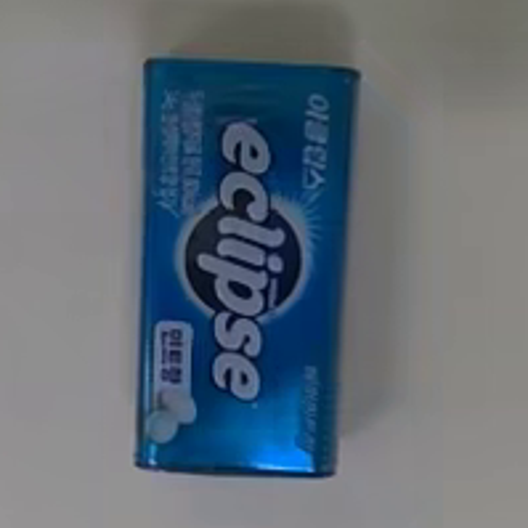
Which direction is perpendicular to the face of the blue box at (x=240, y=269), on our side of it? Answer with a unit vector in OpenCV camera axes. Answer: (0.01, 0.09, -1.00)
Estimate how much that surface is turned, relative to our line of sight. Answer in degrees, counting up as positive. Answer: -6
